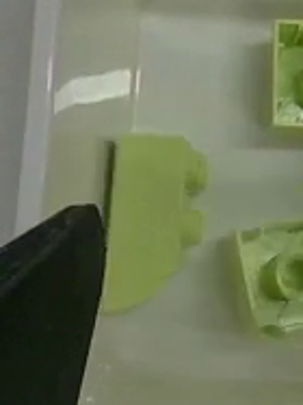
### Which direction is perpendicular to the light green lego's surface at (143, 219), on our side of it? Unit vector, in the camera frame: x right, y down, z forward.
[-0.07, -0.04, -1.00]

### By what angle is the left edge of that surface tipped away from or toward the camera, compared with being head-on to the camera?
4 deg away

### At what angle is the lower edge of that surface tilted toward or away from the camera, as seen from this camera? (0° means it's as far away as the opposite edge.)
1 deg toward

